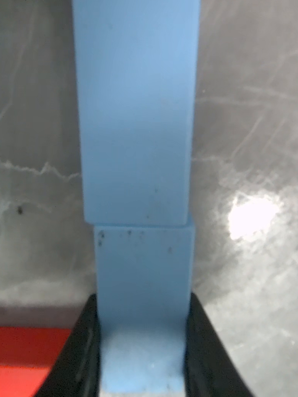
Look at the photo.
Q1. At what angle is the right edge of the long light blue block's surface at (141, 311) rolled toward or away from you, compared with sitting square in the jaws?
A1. Toward by 1 degree.

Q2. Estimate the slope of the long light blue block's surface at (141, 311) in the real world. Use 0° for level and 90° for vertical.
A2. 3 degrees.

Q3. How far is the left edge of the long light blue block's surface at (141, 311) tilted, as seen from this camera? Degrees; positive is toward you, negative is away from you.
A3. 1

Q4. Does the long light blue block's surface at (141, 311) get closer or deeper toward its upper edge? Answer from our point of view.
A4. Closer.

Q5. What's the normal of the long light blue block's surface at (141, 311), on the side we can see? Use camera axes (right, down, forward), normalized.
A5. (0.05, 0.37, -0.93)

